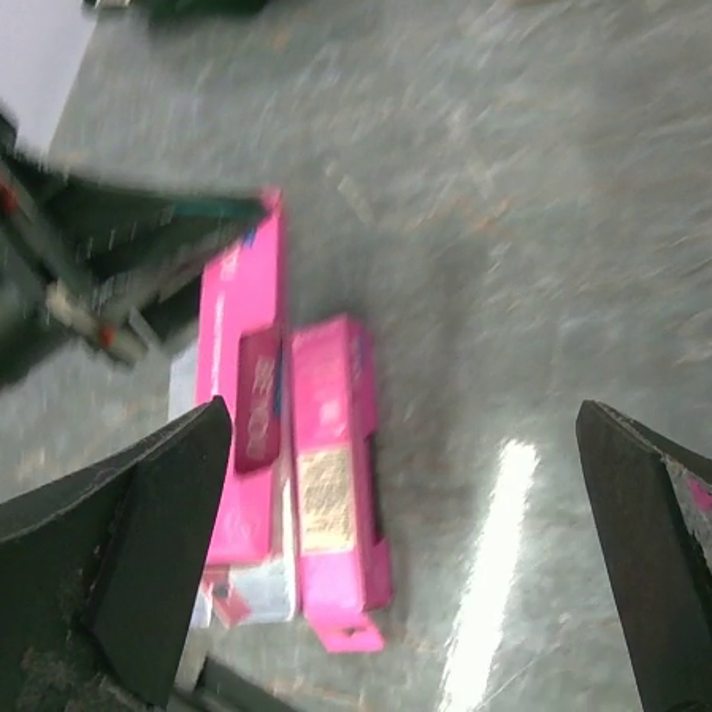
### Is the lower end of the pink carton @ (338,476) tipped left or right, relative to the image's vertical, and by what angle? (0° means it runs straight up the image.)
right by 3°

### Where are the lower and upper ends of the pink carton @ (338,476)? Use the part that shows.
(346,654) and (330,316)

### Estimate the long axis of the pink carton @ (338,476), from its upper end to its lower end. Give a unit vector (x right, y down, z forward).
(0.06, 0.96, -0.29)

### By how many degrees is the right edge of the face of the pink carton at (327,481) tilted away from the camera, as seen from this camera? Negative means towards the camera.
-33

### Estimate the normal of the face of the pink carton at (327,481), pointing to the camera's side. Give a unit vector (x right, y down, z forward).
(-0.50, -0.22, -0.84)

